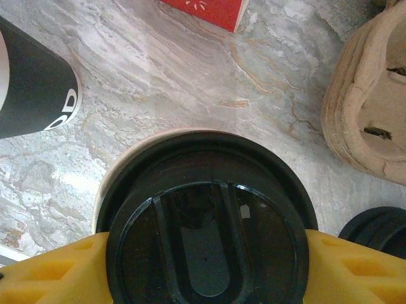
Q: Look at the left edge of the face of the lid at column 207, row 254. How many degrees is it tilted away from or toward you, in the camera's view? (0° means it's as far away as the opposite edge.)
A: toward me by 3°
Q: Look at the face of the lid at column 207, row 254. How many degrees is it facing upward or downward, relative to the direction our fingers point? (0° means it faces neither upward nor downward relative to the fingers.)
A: upward by 22°
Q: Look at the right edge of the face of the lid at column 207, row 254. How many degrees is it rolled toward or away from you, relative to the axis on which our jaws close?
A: away from me by 2°
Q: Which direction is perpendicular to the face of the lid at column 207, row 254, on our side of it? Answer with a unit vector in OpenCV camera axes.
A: (0.03, 0.06, -1.00)
